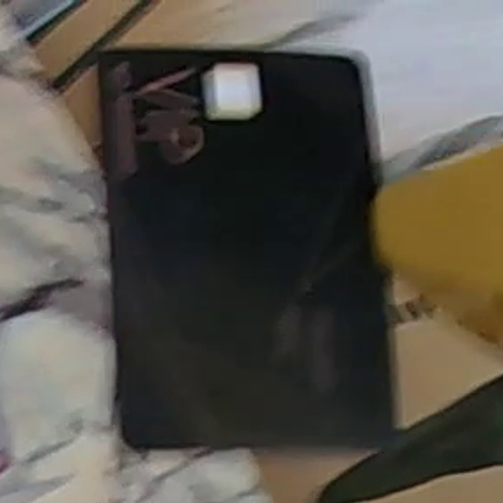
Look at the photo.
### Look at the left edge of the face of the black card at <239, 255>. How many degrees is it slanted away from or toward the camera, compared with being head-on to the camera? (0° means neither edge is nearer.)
toward by 6°

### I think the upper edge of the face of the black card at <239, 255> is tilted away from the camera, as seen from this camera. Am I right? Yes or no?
yes

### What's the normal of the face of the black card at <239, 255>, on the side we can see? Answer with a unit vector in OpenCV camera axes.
[0.11, -0.26, -0.96]

